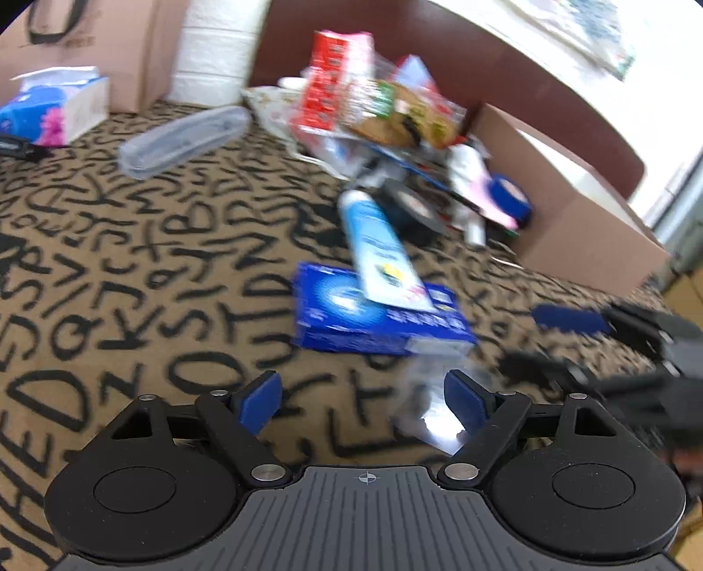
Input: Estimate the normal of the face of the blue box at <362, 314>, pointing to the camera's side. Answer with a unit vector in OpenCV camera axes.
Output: x=0.30, y=-0.71, z=-0.64
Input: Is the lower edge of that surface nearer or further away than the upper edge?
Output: nearer
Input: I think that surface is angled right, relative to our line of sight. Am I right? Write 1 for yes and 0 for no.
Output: 1
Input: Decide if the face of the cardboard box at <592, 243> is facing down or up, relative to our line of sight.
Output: down
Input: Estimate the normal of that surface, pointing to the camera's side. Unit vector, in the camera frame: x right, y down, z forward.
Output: x=0.05, y=0.78, z=-0.63
